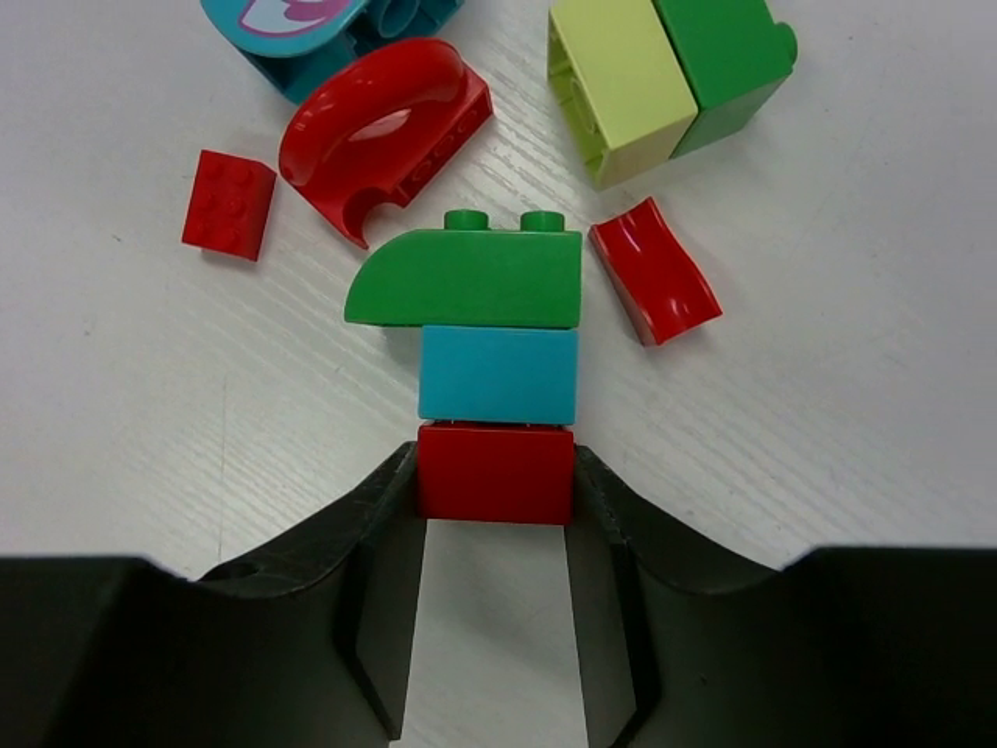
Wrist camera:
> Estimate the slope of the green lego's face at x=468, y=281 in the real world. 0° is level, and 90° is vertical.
2 deg
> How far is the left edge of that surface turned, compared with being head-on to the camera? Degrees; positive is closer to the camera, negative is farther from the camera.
-6
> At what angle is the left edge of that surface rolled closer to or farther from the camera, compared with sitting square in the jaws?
2 deg farther
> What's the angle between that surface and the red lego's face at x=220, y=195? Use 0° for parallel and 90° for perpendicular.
5 deg
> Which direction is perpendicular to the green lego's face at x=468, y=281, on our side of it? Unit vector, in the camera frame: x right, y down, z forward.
[-0.05, 0.00, -1.00]
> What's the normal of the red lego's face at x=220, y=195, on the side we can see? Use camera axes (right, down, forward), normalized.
[0.02, 0.05, -1.00]
